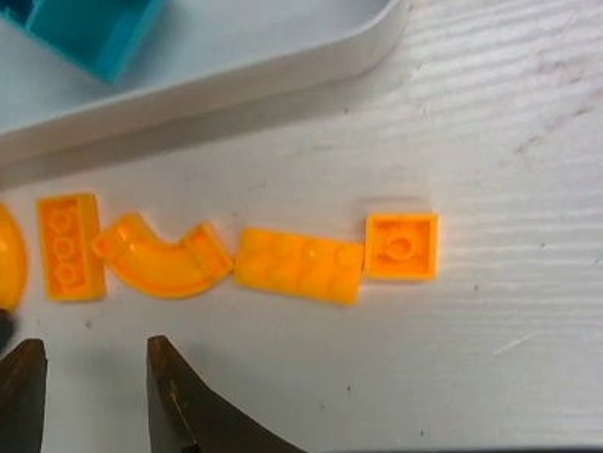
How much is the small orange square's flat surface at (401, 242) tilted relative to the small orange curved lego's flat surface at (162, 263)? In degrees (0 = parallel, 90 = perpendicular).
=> 7 deg
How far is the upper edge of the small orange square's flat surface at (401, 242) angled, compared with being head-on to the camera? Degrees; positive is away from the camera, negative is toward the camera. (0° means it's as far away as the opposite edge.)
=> -2
